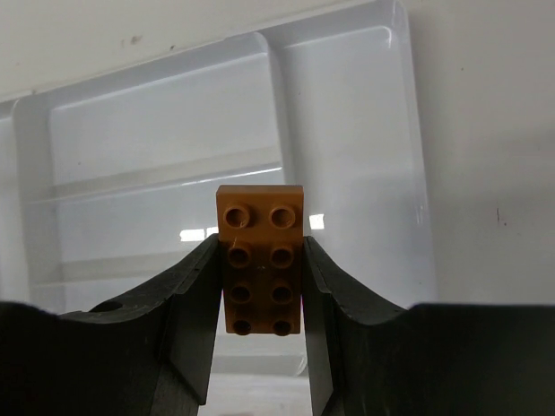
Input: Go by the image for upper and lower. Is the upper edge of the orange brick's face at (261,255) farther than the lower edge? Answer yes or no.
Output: No
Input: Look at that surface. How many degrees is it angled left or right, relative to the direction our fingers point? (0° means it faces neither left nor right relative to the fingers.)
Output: Left by 1°
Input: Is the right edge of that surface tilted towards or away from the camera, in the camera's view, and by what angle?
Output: Towards by 4°
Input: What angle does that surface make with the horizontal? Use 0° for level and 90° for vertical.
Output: 23°
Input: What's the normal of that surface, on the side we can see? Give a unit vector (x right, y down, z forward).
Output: (-0.03, 0.33, -0.94)
